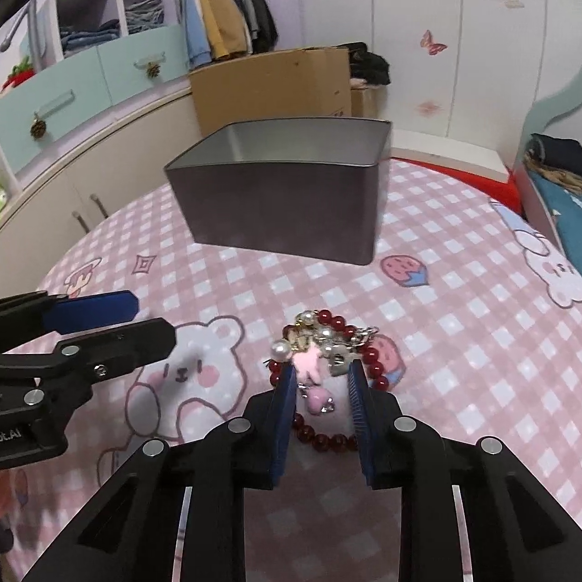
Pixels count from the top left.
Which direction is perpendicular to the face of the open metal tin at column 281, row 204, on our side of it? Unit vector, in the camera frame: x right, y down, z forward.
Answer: [-0.34, 0.75, -0.57]
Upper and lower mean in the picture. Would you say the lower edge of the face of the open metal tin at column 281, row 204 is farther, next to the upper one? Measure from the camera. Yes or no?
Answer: yes
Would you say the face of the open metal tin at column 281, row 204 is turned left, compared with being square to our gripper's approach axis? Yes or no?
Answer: yes
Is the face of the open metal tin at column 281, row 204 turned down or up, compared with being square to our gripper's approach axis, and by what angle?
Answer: 40° down
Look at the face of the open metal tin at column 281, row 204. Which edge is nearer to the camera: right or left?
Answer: right
